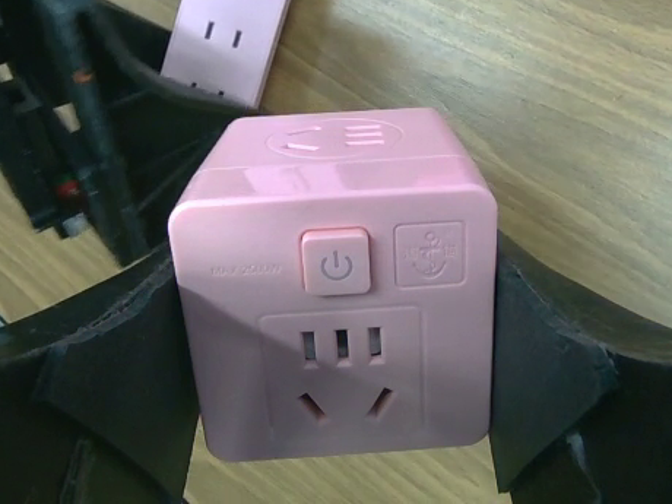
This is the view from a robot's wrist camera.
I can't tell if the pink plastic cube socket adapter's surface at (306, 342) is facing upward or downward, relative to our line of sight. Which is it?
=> down
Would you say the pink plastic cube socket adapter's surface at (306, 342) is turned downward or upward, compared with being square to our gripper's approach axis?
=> up
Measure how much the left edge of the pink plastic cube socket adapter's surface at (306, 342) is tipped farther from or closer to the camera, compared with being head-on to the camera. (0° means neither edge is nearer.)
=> 3 degrees farther
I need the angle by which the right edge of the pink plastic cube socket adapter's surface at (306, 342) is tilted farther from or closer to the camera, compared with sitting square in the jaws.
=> 3 degrees farther
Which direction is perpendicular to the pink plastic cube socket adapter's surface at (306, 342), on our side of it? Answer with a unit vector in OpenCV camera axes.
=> x=0.00, y=0.39, z=-0.92
